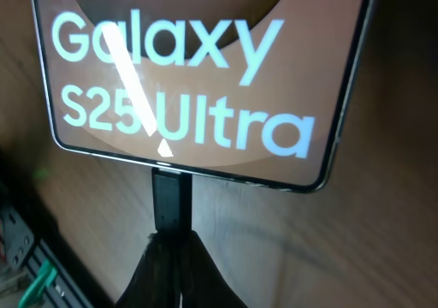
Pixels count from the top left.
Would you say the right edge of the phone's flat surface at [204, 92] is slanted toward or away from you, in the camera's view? toward
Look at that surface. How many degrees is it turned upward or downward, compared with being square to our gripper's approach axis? 4 deg up
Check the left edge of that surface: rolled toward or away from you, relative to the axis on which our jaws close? away
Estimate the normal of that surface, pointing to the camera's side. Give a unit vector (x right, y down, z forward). x=-0.14, y=0.33, z=-0.93
